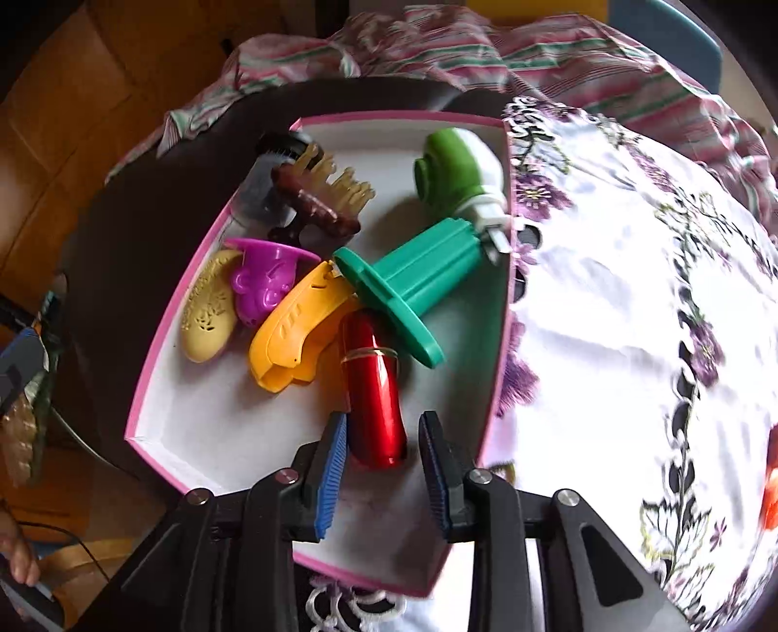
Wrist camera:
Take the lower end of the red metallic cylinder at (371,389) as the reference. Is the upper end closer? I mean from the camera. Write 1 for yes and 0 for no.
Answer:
0
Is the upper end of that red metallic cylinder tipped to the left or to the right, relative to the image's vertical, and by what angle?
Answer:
Left by 7 deg
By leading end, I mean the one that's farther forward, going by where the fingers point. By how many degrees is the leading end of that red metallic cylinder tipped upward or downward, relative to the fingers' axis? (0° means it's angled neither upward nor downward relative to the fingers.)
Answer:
Up by 57 deg
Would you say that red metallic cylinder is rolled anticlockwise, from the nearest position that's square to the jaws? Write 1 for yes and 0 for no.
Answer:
1
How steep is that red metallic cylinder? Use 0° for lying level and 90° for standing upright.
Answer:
4 deg
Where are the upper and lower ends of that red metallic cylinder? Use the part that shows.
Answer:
(361,309) and (382,468)
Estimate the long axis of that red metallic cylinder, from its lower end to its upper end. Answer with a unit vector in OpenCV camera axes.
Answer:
(-0.14, -0.91, 0.38)
